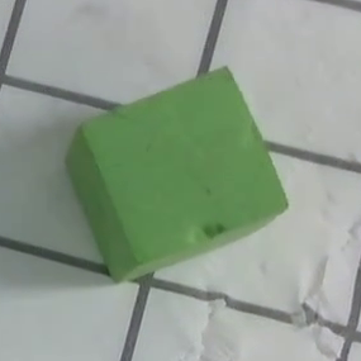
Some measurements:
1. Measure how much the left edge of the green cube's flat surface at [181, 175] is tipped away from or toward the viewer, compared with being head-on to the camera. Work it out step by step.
Normal (right, down, forward): x=0.21, y=-0.21, z=-0.96
Result: 12° toward.
